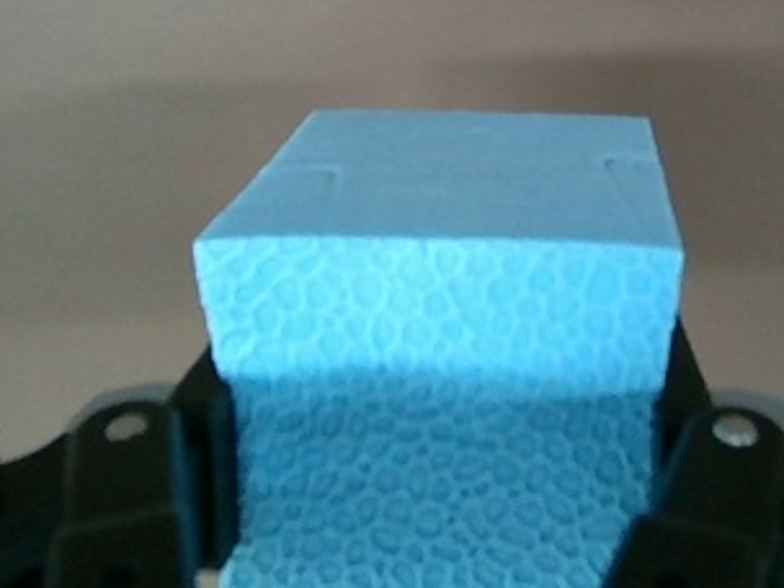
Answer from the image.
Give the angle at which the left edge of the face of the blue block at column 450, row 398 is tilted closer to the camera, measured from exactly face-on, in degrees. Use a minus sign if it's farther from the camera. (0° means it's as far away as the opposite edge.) -5
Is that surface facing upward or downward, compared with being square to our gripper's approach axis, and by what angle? Down by 4°.
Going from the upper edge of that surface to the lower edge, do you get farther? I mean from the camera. Yes.
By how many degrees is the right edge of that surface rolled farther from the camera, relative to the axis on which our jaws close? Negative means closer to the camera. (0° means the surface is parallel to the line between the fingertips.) -1
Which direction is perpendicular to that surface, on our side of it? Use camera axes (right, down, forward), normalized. x=-0.13, y=0.47, z=-0.87
